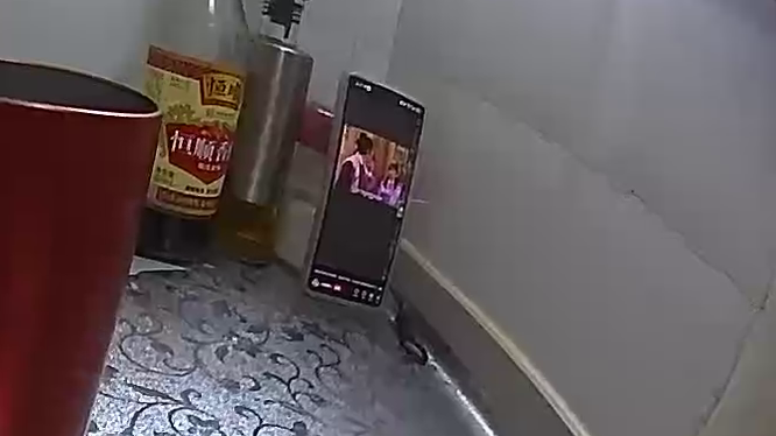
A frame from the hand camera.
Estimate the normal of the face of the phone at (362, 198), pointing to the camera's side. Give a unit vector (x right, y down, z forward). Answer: [0.58, 0.26, -0.77]
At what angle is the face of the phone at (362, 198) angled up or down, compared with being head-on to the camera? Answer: down by 16 deg
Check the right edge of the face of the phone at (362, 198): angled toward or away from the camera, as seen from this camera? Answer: away
